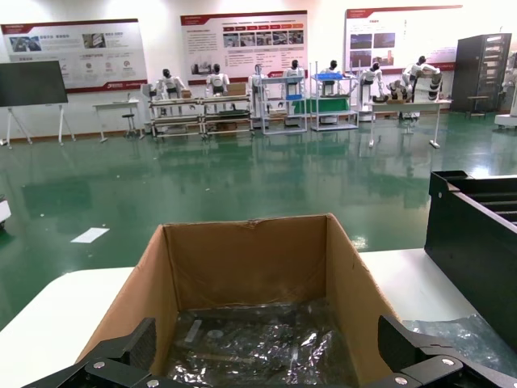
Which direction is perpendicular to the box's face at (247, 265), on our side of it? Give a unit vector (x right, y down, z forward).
x=0.01, y=0.31, z=-0.95

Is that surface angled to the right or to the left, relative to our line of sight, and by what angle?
1° left

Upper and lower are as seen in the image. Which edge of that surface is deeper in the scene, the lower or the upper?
Lower

